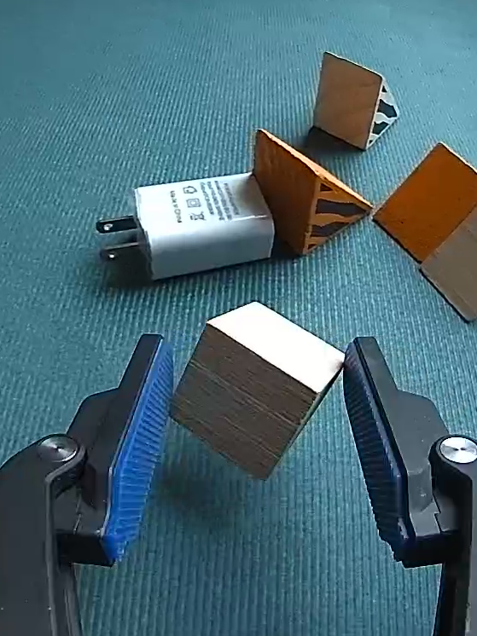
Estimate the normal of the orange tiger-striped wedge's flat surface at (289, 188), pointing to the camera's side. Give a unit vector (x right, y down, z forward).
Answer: (-0.76, 0.51, -0.40)
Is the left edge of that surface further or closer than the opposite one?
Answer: further
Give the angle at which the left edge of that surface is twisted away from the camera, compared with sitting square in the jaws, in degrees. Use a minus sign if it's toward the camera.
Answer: 48
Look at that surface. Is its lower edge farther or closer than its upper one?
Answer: farther
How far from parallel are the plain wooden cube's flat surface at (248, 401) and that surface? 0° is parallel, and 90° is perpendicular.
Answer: 32°
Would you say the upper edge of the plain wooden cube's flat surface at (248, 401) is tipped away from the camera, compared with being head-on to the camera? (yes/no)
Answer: no
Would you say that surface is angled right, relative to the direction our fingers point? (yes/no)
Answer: no
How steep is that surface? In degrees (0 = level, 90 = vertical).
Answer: 61°
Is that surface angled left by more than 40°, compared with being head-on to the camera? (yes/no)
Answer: no
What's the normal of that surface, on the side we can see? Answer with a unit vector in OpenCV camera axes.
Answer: (-0.47, 0.32, -0.82)
